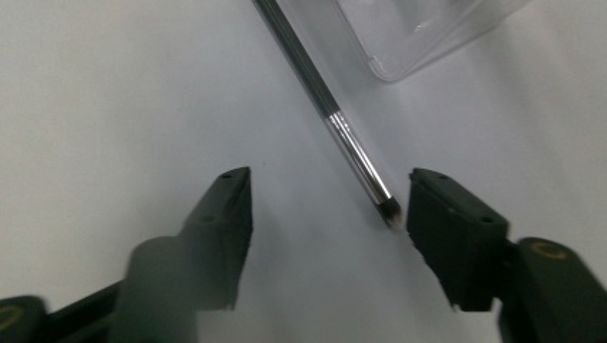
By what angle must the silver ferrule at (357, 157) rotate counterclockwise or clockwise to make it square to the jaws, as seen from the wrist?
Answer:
turn it 32 degrees CW
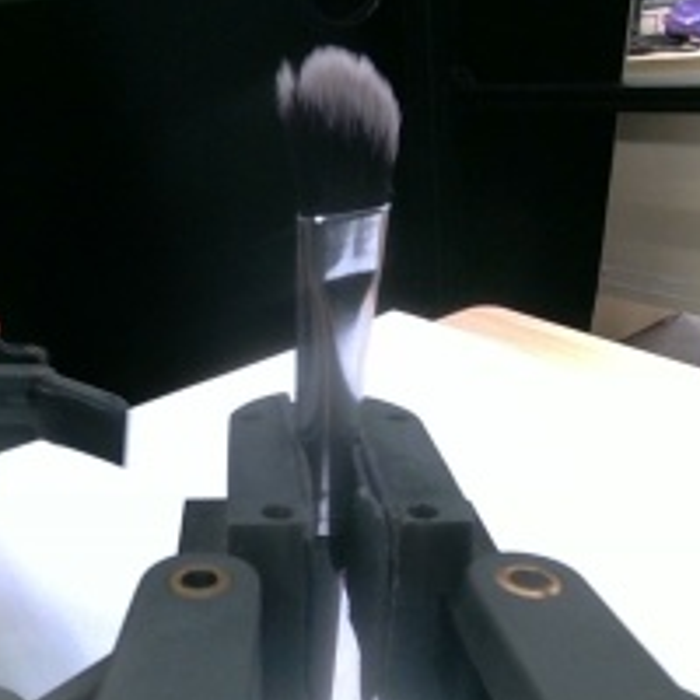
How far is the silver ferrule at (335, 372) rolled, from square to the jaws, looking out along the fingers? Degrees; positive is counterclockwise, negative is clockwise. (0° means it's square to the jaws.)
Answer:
-2
